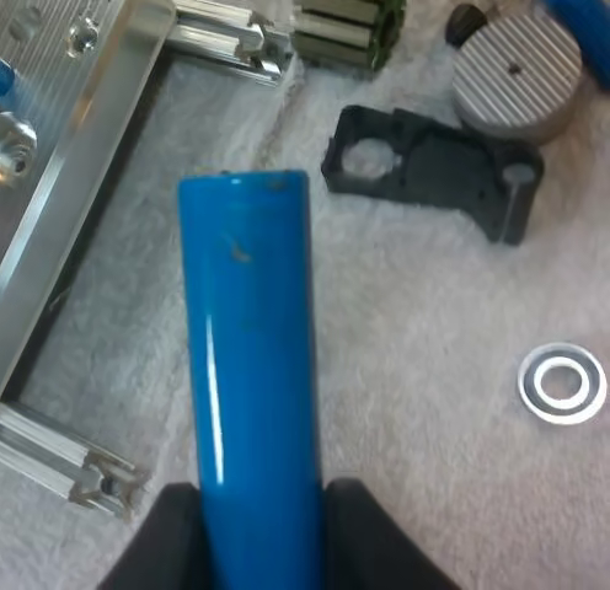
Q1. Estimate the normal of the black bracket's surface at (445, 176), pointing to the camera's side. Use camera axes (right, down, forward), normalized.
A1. [-0.27, -0.16, -0.95]

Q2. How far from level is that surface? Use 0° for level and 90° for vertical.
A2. 3 degrees

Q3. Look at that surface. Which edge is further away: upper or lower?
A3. The upper edge

